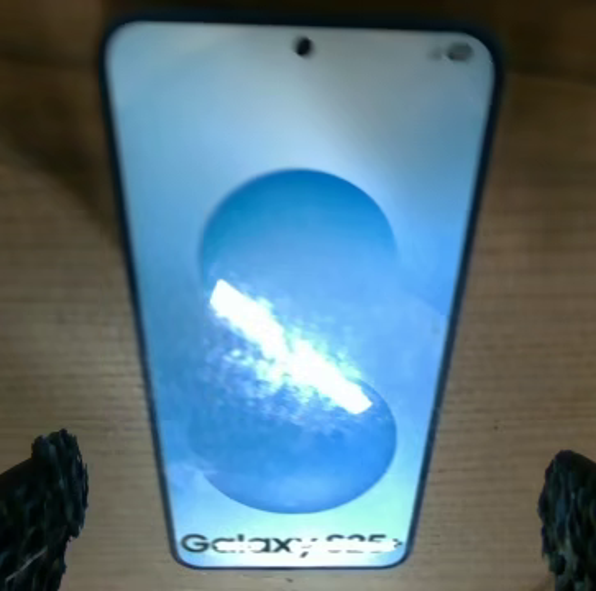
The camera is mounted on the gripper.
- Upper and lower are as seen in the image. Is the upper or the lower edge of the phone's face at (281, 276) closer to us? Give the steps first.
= Normal (right, down, forward): x=0.02, y=0.49, z=-0.87
Result: Upper
